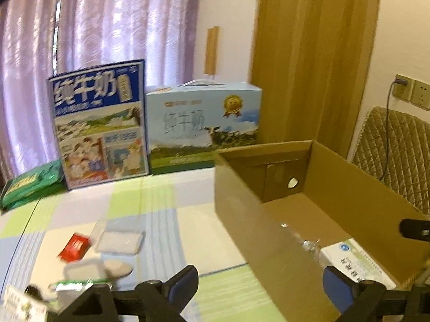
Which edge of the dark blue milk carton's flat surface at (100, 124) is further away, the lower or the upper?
lower
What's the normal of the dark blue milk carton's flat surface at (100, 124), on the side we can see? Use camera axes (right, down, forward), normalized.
(0.28, 0.42, -0.86)
